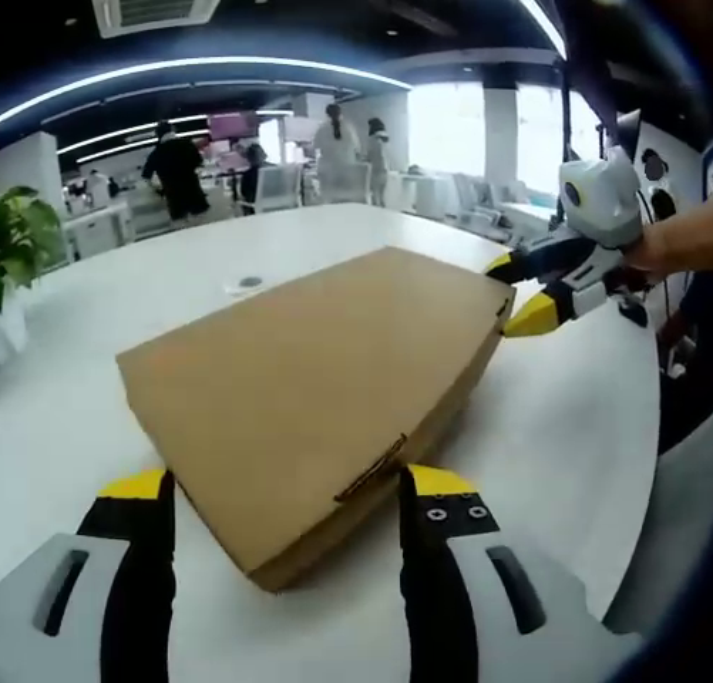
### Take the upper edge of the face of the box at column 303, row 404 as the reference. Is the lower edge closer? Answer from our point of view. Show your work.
Normal (right, down, forward): (0.08, -0.80, -0.60)
Result: yep

